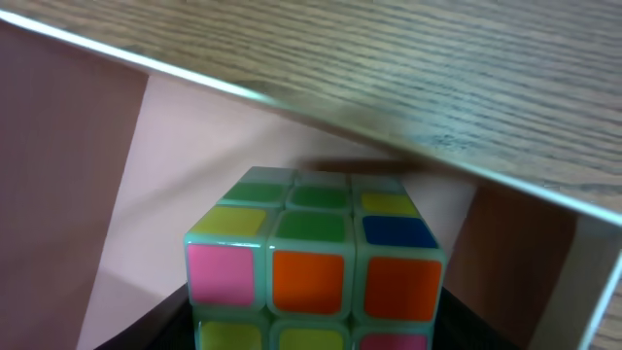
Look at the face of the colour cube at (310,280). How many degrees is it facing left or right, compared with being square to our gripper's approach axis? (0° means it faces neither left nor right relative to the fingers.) left by 5 deg
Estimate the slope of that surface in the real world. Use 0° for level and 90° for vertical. 14 deg
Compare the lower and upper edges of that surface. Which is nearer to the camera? upper
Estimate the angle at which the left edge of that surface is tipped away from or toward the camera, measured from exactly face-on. away by 6 deg
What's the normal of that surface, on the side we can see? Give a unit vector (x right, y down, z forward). [-0.08, 0.27, -0.96]
